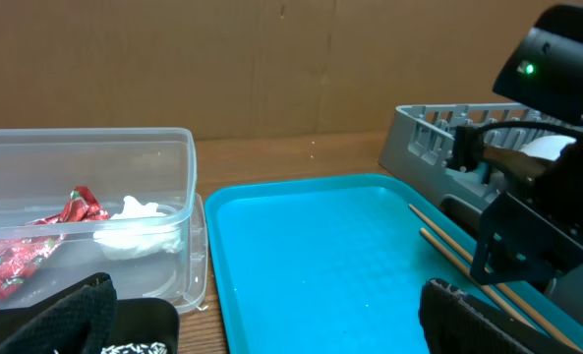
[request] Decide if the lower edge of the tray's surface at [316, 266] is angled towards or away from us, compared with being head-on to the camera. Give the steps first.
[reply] Normal (right, down, forward): x=0.10, y=-0.87, z=-0.49
Result: Towards us
